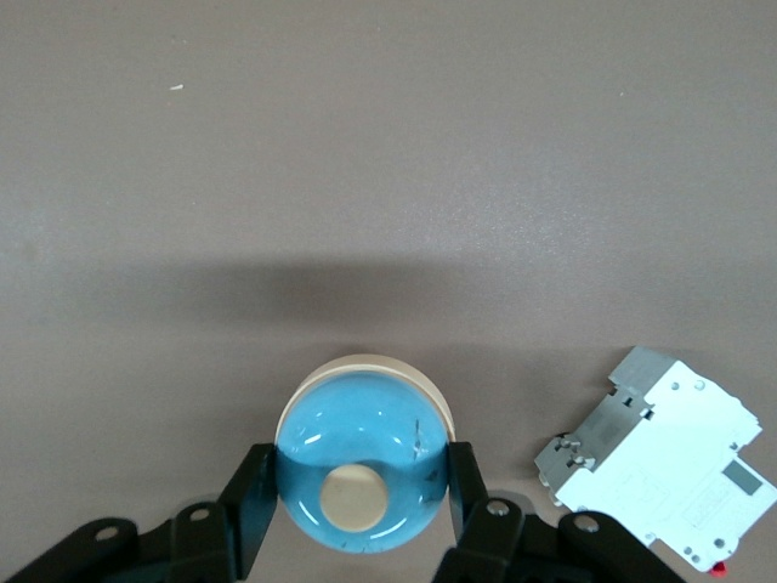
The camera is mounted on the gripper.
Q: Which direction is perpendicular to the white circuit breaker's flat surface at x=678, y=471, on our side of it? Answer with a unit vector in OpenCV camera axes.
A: x=-0.06, y=0.06, z=-1.00
